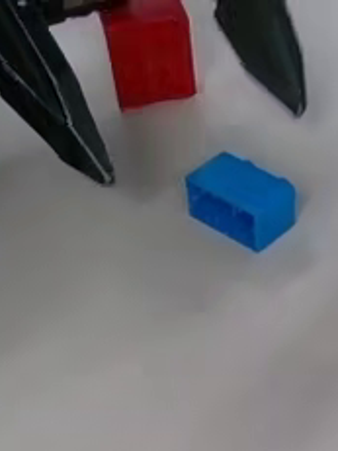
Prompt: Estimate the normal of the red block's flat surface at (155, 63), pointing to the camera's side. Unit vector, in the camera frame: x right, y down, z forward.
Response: (0.20, 0.57, -0.80)

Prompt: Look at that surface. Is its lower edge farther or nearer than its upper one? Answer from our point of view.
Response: Farther.

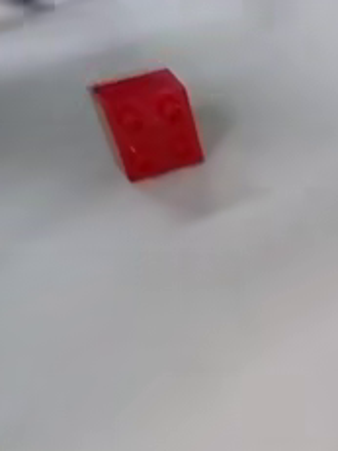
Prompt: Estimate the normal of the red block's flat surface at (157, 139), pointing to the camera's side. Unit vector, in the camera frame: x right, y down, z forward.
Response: (0.21, 0.46, -0.86)

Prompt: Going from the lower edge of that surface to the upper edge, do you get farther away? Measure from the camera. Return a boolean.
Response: False

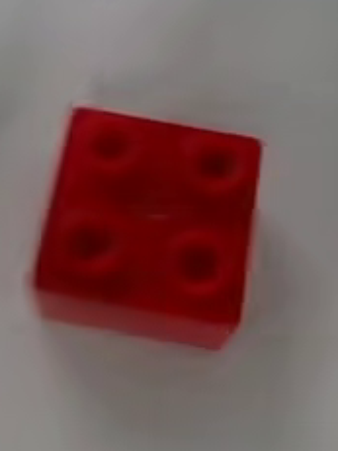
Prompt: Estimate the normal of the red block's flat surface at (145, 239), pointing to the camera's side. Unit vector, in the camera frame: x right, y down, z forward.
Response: (0.08, -0.32, -0.94)

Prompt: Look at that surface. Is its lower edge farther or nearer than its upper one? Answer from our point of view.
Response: Nearer.

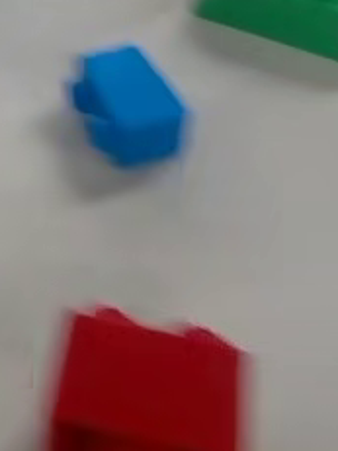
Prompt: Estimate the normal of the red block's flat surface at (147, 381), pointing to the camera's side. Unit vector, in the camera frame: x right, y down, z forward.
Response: (0.08, -0.60, -0.79)

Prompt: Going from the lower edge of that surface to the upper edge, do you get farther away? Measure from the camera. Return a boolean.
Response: True

